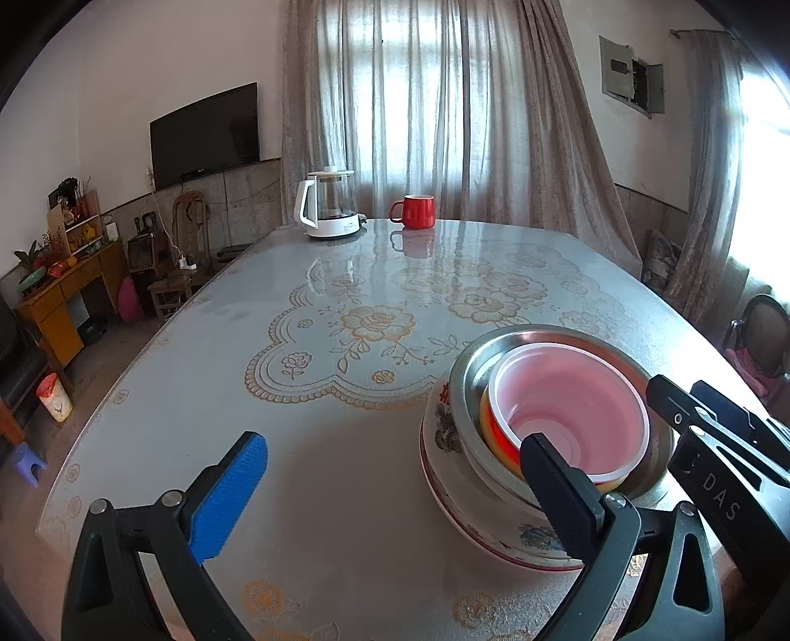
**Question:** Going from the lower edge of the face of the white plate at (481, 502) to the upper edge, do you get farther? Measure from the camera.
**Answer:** Yes.

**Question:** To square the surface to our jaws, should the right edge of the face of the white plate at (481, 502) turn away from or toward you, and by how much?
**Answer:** 0°.

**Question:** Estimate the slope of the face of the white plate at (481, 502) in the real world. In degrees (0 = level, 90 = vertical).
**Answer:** 1°.

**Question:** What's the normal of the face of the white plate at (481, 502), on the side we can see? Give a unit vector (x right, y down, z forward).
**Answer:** x=0.02, y=-0.86, z=-0.50

